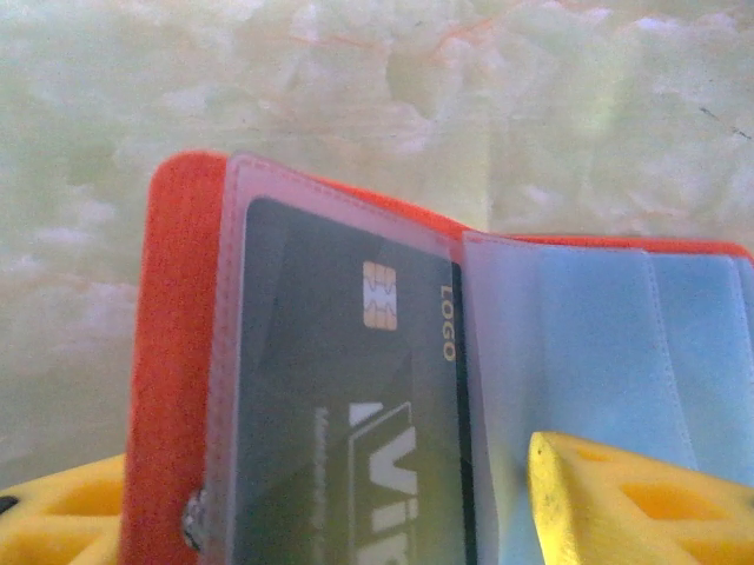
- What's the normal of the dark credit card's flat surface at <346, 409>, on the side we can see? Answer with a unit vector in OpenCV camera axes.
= [0.73, -0.16, -0.67]
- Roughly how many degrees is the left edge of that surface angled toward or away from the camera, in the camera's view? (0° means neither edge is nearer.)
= toward the camera by 43 degrees
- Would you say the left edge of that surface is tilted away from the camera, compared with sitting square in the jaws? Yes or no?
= no
